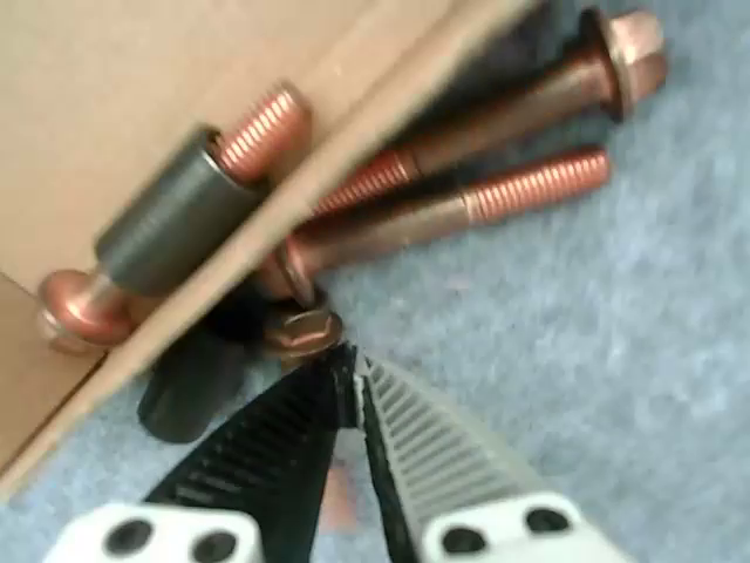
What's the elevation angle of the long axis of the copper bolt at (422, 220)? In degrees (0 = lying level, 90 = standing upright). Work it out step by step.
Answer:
Ends: left (250, 270); right (610, 165)
Axis, right to left (right, down, forward): (-0.95, 0.26, 0.17)
Up: (-0.04, 0.42, -0.91)
Result: 0 degrees
